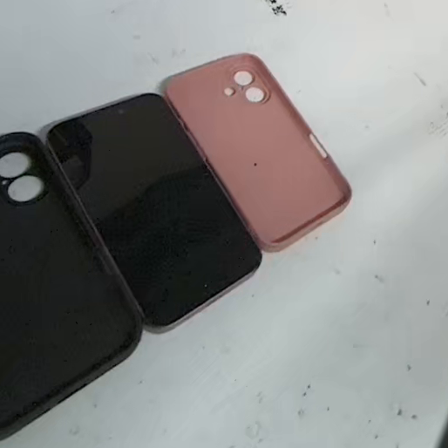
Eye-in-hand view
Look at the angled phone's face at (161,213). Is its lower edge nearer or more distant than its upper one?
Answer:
nearer
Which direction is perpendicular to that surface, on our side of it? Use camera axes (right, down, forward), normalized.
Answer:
x=0.16, y=-0.46, z=-0.87
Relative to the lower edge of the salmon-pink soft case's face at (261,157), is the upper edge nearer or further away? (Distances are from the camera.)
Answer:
further away
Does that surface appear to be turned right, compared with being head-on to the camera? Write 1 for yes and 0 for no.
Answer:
1
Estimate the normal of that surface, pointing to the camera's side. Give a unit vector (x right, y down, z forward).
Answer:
x=0.16, y=-0.47, z=-0.87
